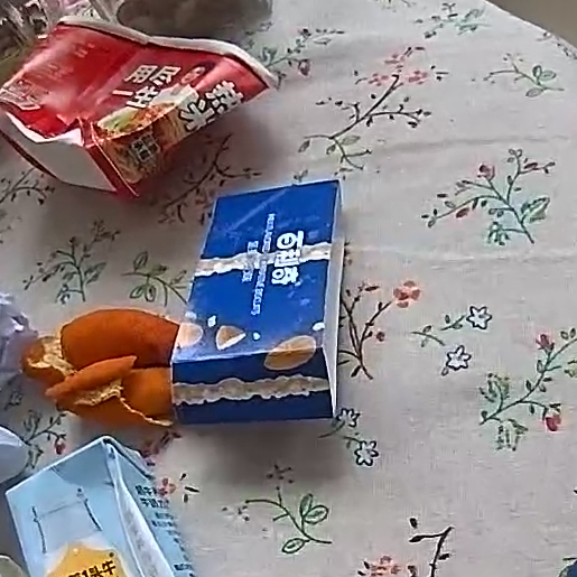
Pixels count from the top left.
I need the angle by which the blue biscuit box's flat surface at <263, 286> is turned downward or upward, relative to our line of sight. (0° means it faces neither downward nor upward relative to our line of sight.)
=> 45 degrees up
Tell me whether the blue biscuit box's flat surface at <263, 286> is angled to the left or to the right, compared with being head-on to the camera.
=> left
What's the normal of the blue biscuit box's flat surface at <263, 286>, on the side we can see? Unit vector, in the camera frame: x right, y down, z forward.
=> (-0.24, -0.68, -0.69)
